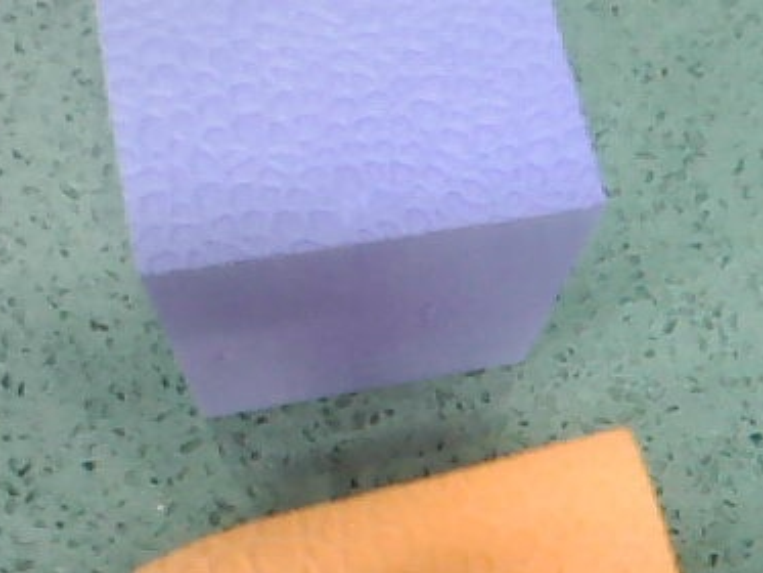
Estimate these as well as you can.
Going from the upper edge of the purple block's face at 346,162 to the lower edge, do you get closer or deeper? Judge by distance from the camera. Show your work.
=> Normal (right, down, forward): (0.04, -0.40, -0.92)
Result: Closer
